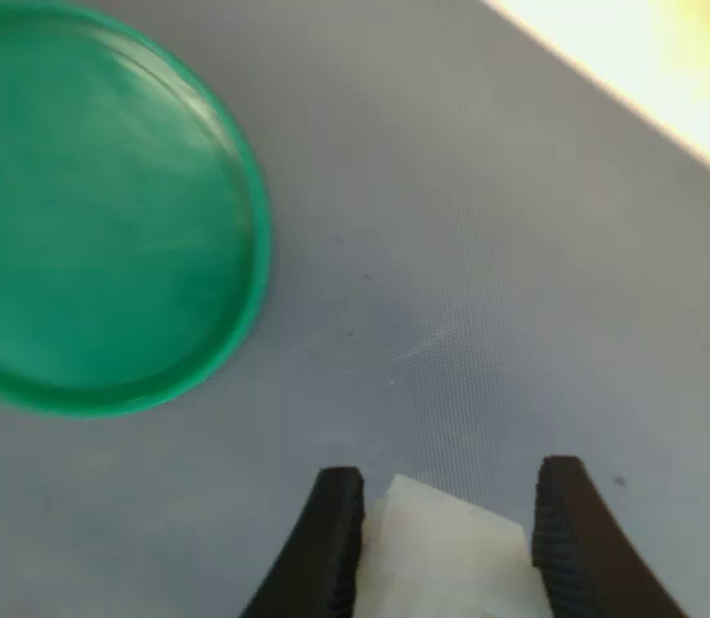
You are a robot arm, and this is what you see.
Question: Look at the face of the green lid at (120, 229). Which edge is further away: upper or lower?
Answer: lower

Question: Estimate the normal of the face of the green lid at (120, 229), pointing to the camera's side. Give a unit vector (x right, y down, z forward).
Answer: [-0.02, 0.27, -0.96]

